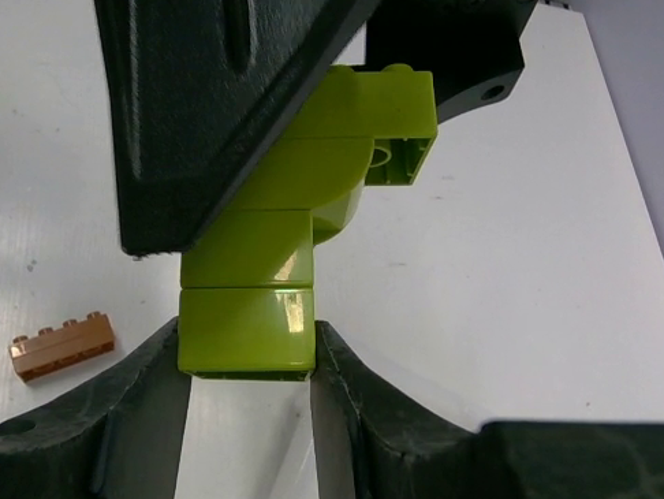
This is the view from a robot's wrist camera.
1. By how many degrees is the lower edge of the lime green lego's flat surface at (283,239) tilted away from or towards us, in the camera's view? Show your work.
Normal (right, down, forward): (0.12, -0.25, -0.96)
Result: 15° towards
